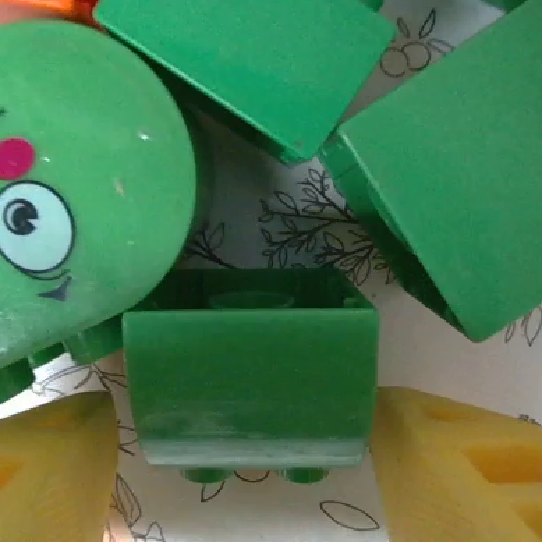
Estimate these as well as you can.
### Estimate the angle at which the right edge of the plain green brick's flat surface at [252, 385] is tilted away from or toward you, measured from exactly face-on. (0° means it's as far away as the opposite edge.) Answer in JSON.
{"direction": "away", "degrees": 1}

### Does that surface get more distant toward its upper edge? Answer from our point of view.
no

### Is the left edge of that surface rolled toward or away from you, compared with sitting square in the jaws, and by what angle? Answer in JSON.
{"direction": "away", "degrees": 1}

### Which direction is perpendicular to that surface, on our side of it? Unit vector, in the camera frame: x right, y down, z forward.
x=0.04, y=0.42, z=-0.91

